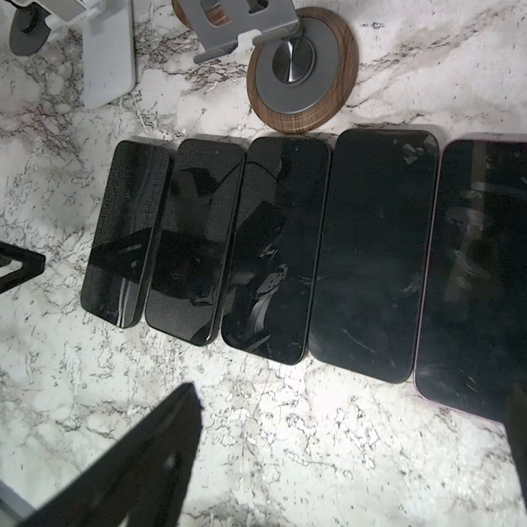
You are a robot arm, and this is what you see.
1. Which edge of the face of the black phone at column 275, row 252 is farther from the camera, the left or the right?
Left.
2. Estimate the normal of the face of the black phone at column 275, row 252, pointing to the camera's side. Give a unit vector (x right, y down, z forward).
(-0.58, -0.01, -0.81)
